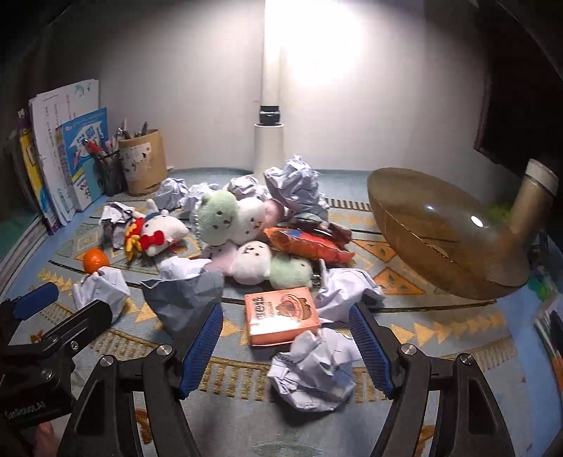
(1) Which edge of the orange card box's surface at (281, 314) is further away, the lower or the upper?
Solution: upper
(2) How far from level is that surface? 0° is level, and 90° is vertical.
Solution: 0 deg
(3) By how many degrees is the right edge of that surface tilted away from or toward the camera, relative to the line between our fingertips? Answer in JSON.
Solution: {"direction": "away", "degrees": 2}
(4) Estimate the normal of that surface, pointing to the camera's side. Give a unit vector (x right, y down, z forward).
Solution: x=0.03, y=-0.81, z=-0.58
